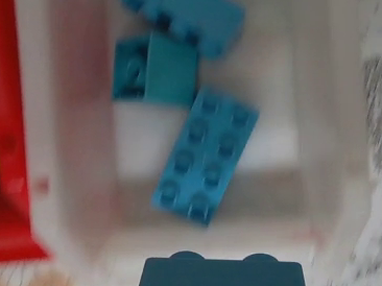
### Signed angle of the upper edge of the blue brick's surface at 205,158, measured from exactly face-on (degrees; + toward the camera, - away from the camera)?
5

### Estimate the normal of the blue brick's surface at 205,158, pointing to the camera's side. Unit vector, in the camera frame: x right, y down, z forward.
(-0.05, 0.05, -1.00)

